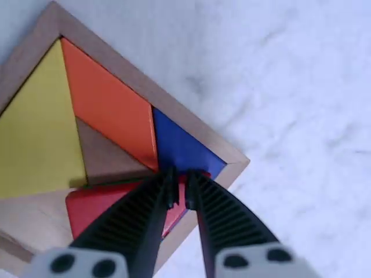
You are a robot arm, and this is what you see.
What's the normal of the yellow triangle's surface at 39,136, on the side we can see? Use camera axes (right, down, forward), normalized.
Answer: [0.20, 0.25, -0.95]
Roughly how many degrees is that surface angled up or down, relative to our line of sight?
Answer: down by 15 degrees
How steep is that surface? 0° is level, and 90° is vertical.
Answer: 2 degrees
